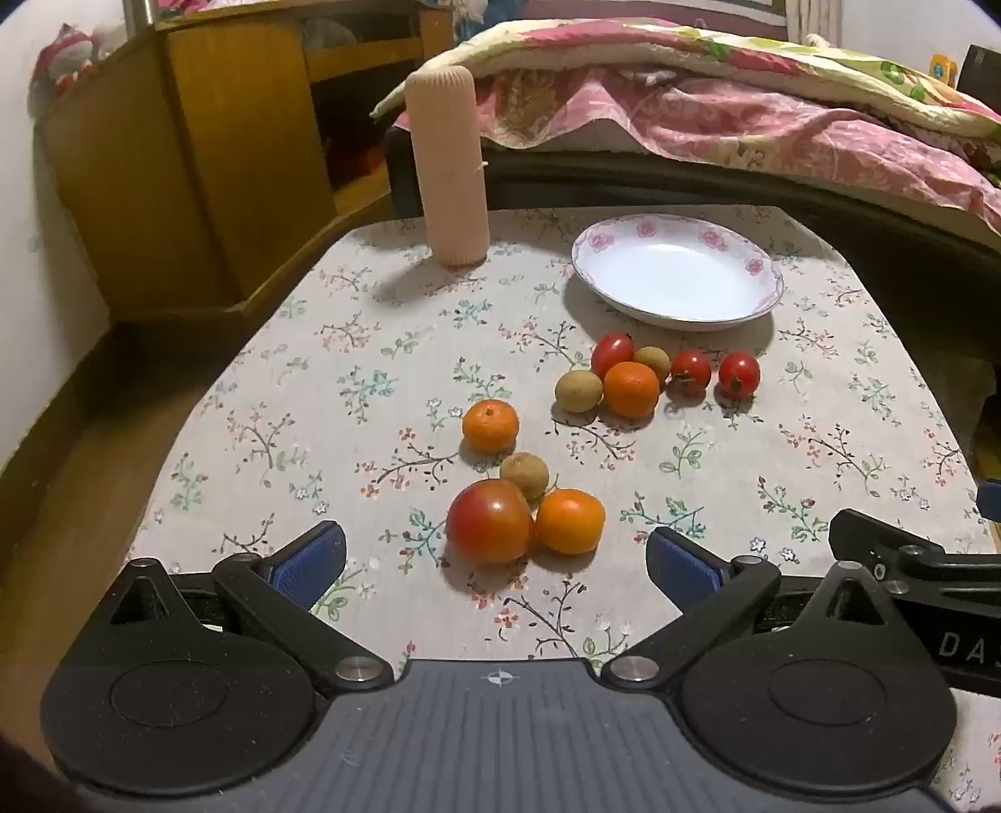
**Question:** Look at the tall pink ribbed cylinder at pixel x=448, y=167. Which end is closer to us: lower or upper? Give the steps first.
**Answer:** Ends: upper x=436, y=68; lower x=461, y=268
Axis, lower to upper (right, down, forward): x=-0.06, y=-0.67, z=-0.74
Result: The upper end

